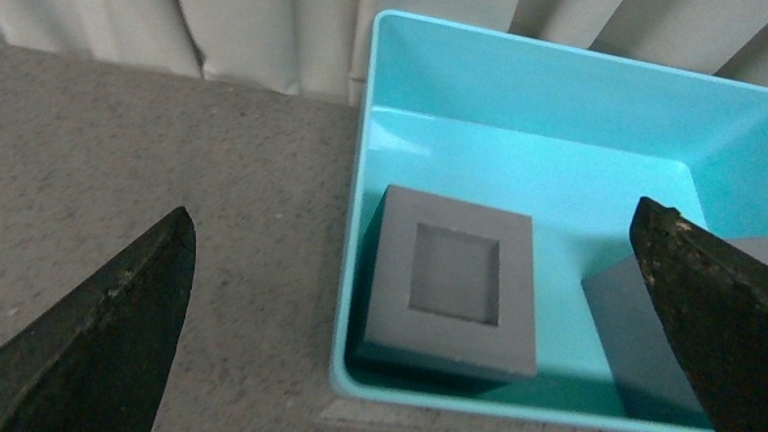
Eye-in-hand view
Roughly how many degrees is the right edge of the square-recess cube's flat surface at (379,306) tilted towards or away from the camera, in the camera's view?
12° away

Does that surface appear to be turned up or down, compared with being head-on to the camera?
up

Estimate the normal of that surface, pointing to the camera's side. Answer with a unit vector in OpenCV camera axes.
[0.21, -0.46, -0.86]

